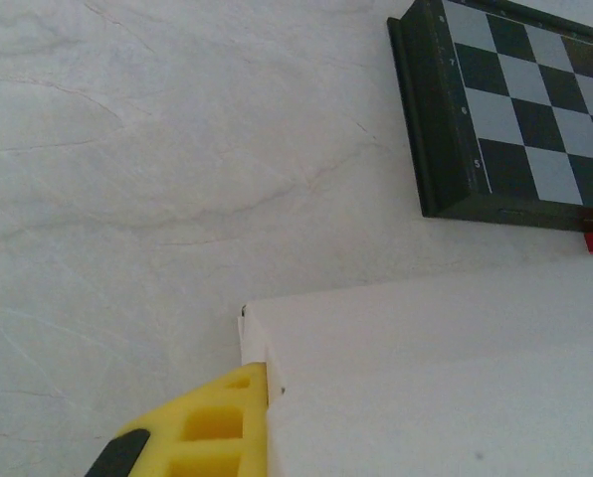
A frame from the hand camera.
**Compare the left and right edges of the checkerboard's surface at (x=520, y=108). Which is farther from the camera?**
Right.

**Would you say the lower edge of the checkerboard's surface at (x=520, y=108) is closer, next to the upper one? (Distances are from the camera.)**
Yes.

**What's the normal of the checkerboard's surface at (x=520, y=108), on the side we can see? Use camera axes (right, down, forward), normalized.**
(0.36, -0.32, -0.88)

